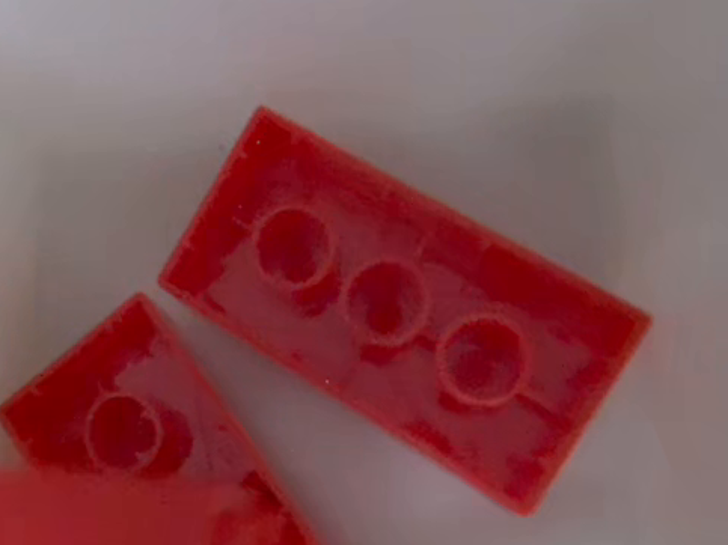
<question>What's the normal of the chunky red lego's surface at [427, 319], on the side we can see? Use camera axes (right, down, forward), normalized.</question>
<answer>[-0.04, -0.19, -0.98]</answer>
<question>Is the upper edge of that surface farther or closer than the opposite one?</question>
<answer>Farther.</answer>
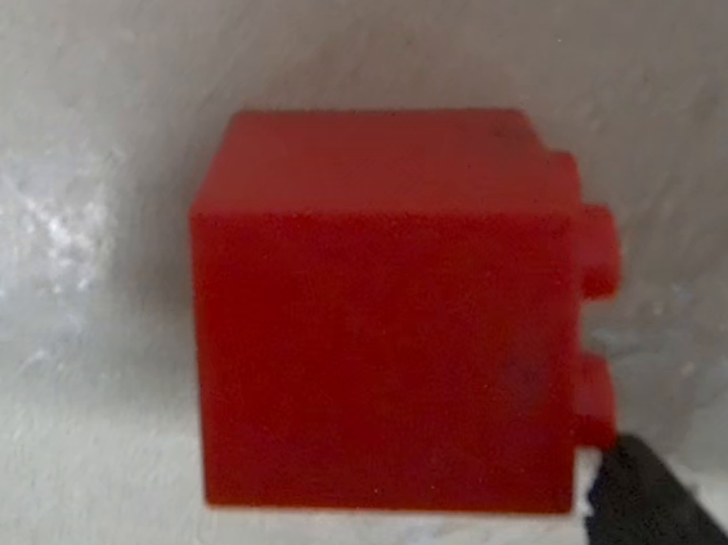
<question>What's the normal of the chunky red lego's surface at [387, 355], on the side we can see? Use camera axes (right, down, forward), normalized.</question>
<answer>[0.00, 0.42, -0.91]</answer>
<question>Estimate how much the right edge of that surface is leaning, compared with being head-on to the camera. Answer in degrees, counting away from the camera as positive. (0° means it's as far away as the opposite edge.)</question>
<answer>1</answer>
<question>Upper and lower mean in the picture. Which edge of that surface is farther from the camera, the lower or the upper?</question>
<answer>The lower edge.</answer>
